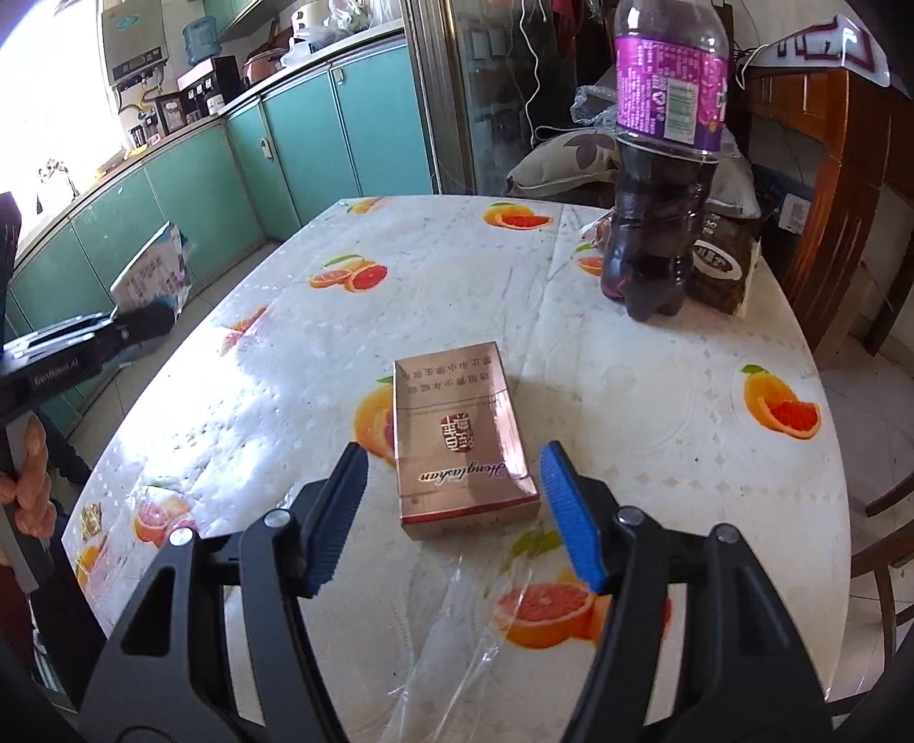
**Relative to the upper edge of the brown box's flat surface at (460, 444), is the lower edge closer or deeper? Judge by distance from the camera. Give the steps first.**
Normal (right, down, forward): (-0.11, -0.65, -0.75)
Result: Closer

